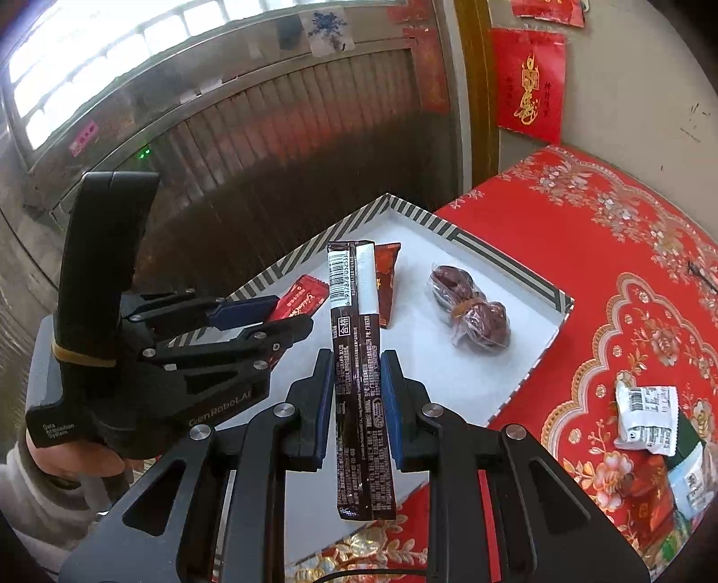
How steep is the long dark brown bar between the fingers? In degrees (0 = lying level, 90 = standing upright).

11 degrees.

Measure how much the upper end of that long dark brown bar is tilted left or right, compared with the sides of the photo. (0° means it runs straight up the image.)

4 degrees left.

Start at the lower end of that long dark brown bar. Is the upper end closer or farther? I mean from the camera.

Farther.

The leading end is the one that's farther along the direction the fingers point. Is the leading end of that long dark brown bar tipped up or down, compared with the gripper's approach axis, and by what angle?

46 degrees up.

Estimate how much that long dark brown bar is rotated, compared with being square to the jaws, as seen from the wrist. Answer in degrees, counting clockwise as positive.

-5

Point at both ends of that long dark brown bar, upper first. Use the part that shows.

<349, 240> and <368, 521>

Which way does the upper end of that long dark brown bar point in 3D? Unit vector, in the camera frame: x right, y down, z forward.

[-0.07, -0.87, 0.49]

